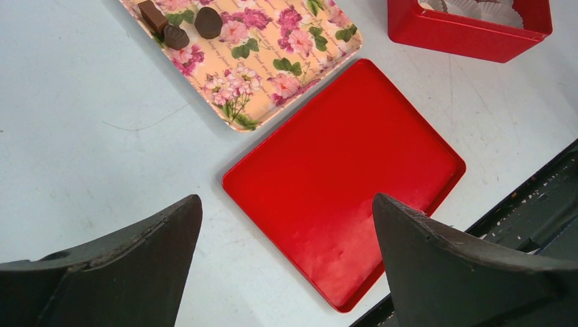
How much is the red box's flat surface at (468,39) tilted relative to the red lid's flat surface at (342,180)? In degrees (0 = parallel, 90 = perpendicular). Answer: 90 degrees
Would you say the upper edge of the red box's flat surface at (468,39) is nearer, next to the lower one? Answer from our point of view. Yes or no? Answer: yes
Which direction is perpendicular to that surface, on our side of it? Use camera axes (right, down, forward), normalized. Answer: (-0.06, 0.98, -0.21)
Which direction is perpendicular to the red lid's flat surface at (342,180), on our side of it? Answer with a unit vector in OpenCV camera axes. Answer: (0.19, -0.19, -0.96)
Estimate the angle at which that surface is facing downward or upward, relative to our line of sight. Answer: up by 9 degrees
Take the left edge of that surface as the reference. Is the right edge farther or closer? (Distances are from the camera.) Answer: farther
